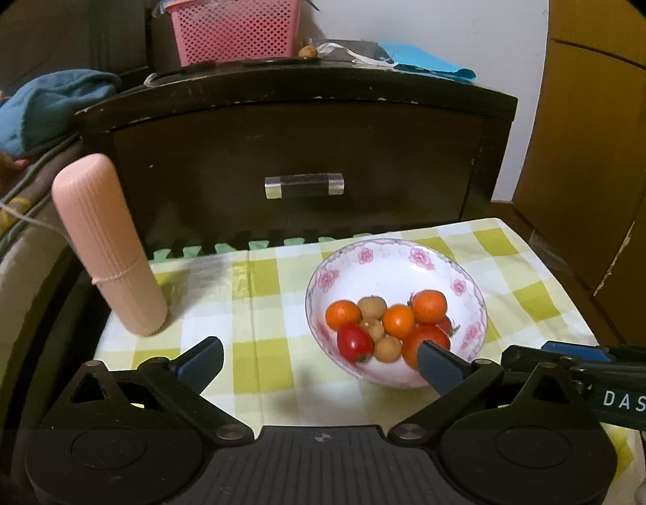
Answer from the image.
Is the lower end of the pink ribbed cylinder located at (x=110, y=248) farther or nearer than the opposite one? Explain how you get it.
Ends: lower (x=153, y=332); upper (x=78, y=159)
Axis, upper to lower (right, down, forward): [-0.05, 0.77, 0.63]
Result: Farther
